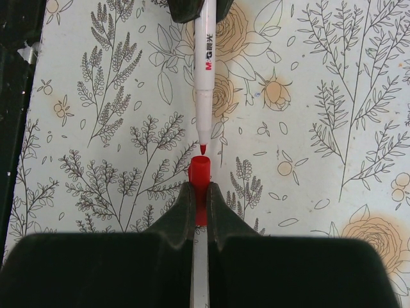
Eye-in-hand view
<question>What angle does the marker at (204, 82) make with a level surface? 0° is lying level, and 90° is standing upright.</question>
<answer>24 degrees.</answer>
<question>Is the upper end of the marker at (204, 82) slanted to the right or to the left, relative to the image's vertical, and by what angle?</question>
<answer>1 degree to the right.</answer>
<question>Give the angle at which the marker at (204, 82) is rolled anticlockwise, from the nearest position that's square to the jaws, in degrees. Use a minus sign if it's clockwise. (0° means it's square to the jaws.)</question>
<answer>-1</answer>
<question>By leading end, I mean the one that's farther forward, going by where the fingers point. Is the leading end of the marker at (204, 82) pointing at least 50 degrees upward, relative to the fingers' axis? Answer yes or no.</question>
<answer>Yes.</answer>
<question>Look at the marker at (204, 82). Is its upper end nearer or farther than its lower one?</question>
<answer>Nearer.</answer>
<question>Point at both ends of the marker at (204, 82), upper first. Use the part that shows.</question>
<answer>(205, 0) and (203, 154)</answer>
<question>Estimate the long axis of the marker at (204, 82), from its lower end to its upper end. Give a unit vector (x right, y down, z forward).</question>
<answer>[0.02, -0.90, -0.43]</answer>
